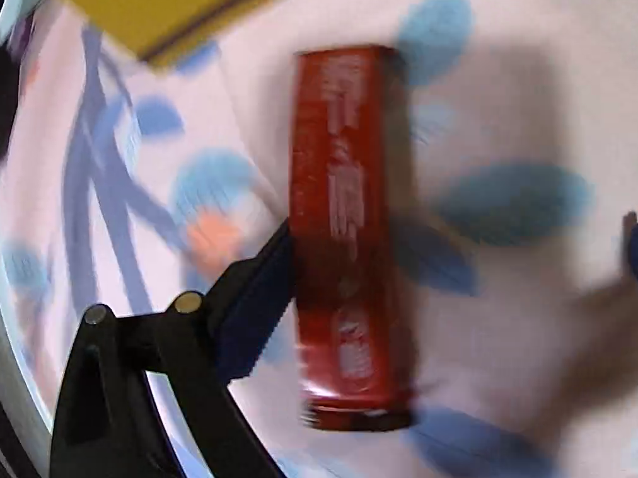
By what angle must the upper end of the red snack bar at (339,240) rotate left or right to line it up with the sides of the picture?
Turn it right by 5°.
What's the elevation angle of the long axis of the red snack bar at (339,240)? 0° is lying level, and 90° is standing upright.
0°.
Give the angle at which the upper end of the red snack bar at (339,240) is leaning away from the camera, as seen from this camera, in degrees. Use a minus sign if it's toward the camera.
5
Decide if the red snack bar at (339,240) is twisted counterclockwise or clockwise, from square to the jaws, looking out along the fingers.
Counterclockwise.
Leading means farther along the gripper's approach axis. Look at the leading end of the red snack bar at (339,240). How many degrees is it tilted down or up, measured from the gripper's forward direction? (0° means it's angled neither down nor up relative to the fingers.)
Up by 54°.
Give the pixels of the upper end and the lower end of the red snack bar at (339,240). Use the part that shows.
(334,43) and (370,433)
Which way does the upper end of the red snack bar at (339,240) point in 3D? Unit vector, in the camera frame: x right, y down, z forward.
[-0.05, -1.00, 0.07]
